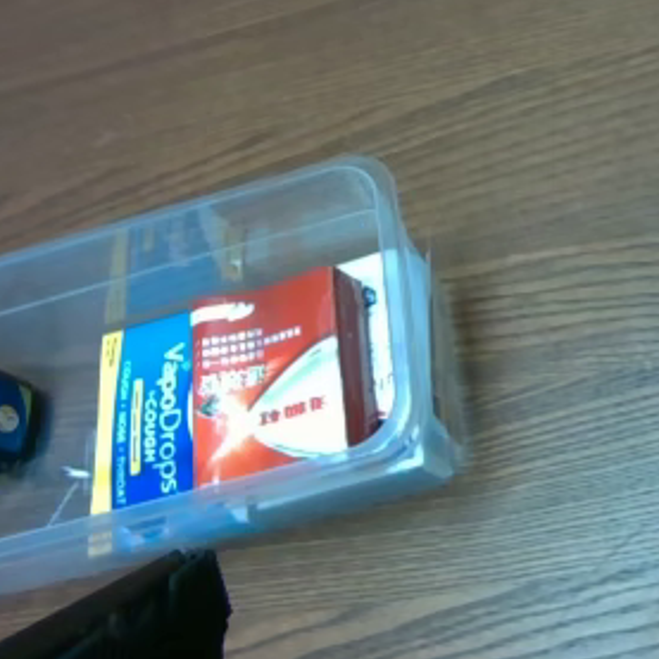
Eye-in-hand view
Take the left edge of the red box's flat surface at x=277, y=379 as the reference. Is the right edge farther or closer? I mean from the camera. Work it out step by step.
Normal (right, down, forward): [-0.54, -0.28, -0.80]
Result: Closer

